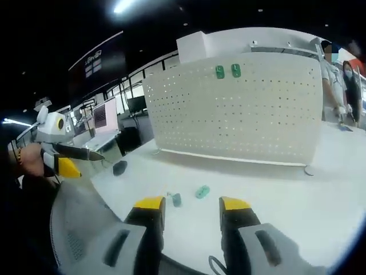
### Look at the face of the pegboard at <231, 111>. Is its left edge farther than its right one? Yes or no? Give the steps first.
Normal (right, down, forward): [-0.53, 0.39, -0.75]
Result: yes

